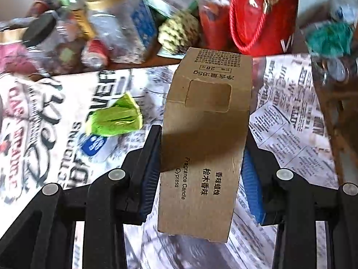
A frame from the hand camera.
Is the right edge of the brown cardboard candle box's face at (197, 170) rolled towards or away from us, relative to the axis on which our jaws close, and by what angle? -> towards by 7°
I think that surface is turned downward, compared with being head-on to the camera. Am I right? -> yes
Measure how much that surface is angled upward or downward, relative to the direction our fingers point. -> up by 12°
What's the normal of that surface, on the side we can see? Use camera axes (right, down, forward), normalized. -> x=-0.19, y=0.30, z=-0.94
